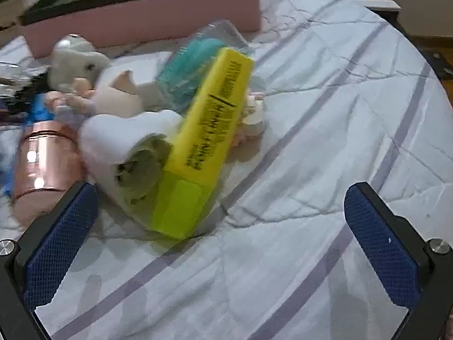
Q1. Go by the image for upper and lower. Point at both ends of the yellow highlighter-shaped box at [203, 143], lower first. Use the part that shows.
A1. [167, 235] and [238, 51]

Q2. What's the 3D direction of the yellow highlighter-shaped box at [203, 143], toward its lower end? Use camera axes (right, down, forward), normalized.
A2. [-0.33, 0.93, -0.17]

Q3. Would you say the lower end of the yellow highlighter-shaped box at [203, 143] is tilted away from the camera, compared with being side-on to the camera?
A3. Nope

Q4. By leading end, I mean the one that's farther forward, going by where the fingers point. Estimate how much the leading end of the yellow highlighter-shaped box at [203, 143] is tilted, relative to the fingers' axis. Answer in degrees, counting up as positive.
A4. 52

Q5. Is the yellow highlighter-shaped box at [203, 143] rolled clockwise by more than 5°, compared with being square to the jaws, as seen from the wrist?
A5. Yep

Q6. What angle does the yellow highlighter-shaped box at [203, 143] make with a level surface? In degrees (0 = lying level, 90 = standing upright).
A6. 23°

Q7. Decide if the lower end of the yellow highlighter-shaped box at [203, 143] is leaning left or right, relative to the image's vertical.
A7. Left

